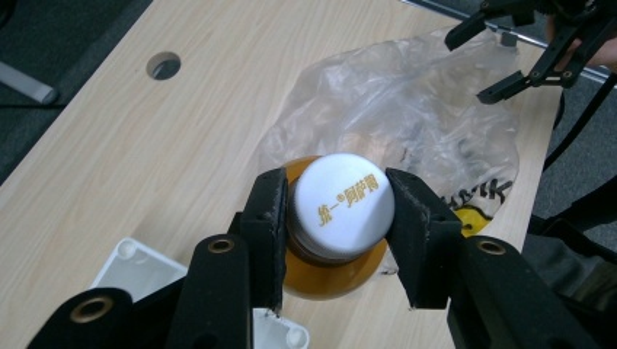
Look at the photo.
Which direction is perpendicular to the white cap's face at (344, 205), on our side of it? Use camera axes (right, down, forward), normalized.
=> (0.17, -0.26, -0.95)
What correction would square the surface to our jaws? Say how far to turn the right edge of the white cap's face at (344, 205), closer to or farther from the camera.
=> turn it closer to the camera by 10 deg
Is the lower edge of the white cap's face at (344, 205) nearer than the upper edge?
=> yes
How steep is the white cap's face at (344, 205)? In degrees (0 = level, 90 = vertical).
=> 11 deg
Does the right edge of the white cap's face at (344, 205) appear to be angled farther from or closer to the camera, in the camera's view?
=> farther from the camera
